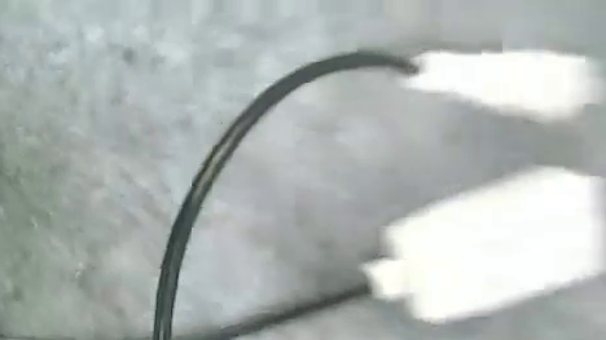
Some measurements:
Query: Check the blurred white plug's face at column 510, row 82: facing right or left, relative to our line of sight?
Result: Right
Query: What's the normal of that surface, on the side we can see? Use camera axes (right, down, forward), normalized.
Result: x=0.15, y=0.22, z=-0.96
